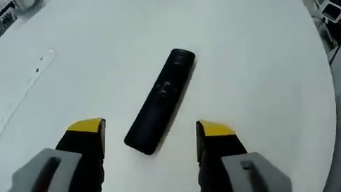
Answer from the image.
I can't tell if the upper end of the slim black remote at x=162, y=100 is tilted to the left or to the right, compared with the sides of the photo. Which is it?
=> To the right
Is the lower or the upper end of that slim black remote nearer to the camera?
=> The lower end
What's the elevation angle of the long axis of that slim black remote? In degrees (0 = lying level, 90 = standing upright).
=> 1 degree
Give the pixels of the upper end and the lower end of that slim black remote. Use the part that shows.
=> x=185, y=49 and x=135, y=149
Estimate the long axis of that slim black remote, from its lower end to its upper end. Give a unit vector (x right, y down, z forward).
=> x=0.39, y=-0.87, z=0.31
